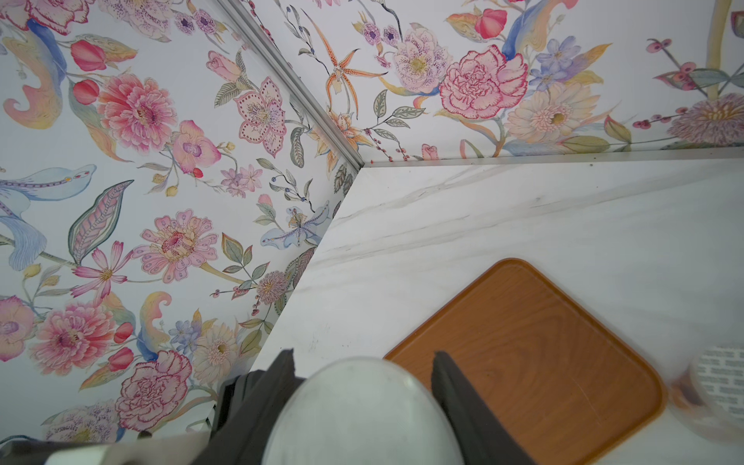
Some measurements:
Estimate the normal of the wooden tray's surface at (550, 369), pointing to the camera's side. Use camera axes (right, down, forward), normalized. (-0.55, -0.51, -0.66)
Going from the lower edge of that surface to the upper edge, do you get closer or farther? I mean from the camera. Farther
